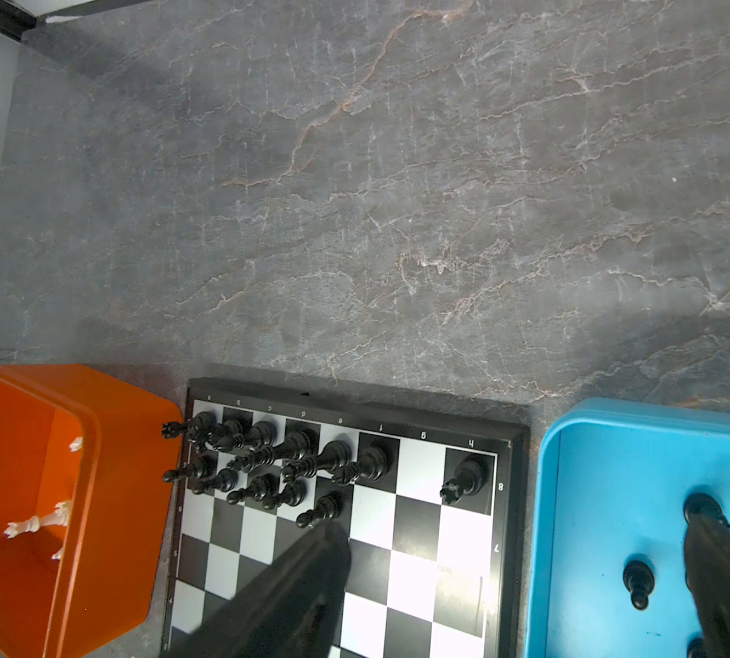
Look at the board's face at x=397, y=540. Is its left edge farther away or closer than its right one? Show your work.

Normal (right, down, forward): [-0.64, -0.06, -0.76]
Result: Farther away.

